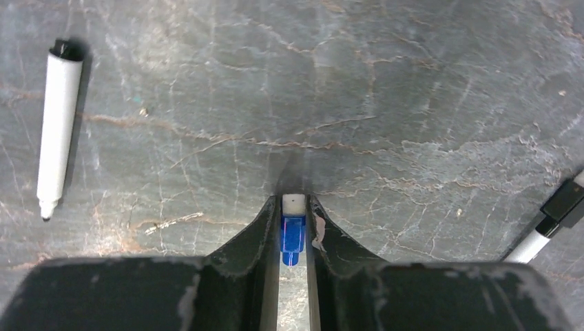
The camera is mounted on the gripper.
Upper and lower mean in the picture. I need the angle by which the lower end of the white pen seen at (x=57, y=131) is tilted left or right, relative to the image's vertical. Left by 7 degrees
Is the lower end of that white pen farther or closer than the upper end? Farther
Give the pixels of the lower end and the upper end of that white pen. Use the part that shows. (x=46, y=221) and (x=68, y=41)
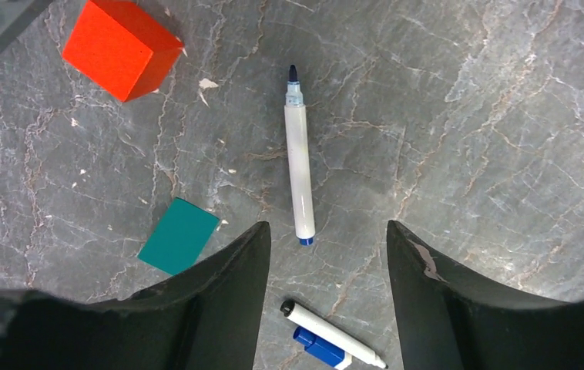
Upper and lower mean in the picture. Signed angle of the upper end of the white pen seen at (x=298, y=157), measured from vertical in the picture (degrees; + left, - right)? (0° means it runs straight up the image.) 4
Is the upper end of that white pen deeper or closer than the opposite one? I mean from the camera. Closer
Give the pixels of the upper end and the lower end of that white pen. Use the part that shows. (x=292, y=65) and (x=305, y=245)
